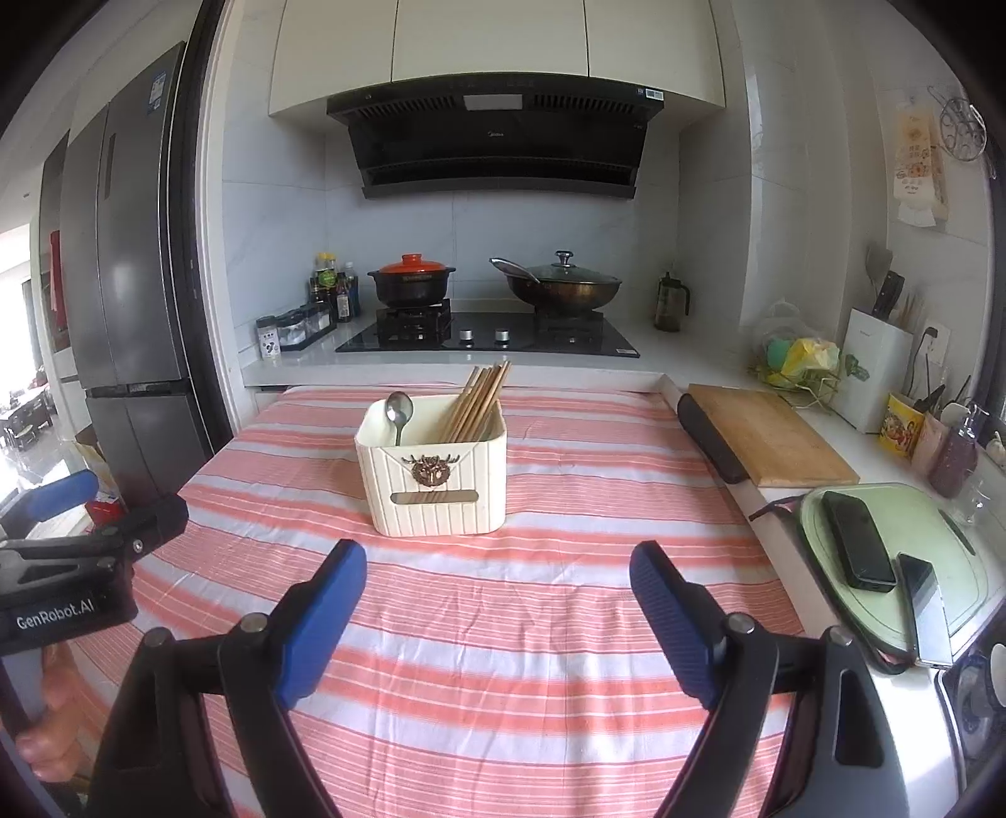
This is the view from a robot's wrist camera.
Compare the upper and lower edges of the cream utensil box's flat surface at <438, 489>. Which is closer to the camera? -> the upper edge
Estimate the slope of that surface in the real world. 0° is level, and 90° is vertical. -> 89°
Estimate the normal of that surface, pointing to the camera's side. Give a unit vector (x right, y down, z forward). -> [0.11, 0.43, -0.90]
